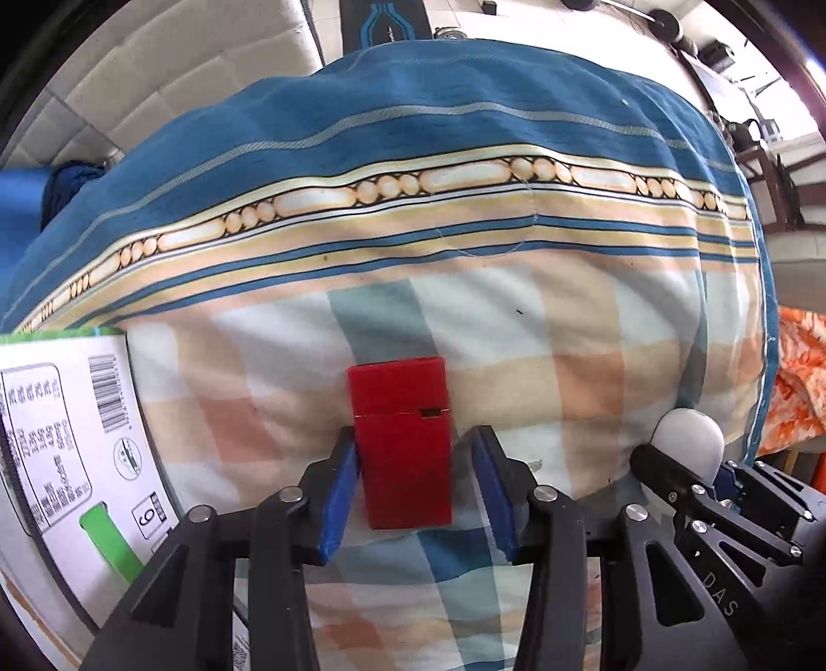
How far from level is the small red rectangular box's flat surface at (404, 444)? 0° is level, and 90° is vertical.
4°
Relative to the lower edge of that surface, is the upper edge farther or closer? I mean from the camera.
closer
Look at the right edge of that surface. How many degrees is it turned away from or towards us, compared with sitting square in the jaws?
0°
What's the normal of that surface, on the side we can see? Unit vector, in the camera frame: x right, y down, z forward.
(0.01, 0.08, -1.00)
